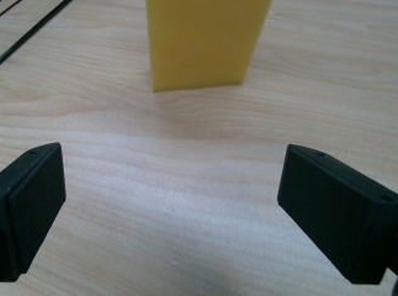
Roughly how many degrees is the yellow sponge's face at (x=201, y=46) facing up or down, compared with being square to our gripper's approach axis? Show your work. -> Normal (right, down, forward): x=0.14, y=0.88, z=-0.45
Fingers: x=-0.18, y=-0.31, z=0.93
Result: Down by 44°.
